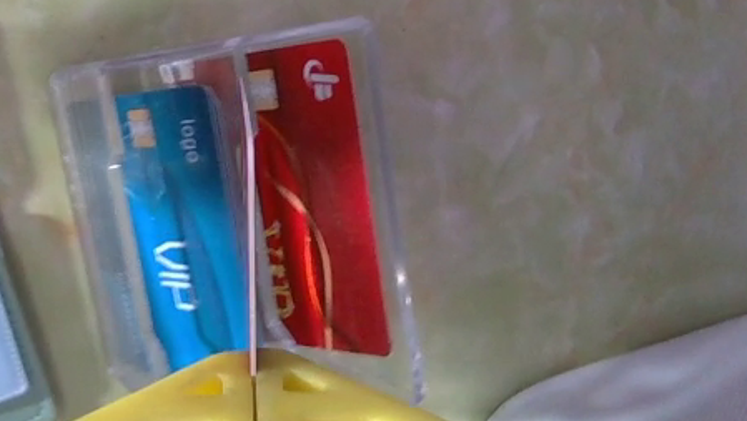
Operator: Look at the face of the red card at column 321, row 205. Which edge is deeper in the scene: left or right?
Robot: The left edge.
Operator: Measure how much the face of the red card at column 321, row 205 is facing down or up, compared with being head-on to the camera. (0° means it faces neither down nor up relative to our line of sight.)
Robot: 19° down.
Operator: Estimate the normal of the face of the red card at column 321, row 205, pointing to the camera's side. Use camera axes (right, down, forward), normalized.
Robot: (-0.36, 0.30, -0.88)
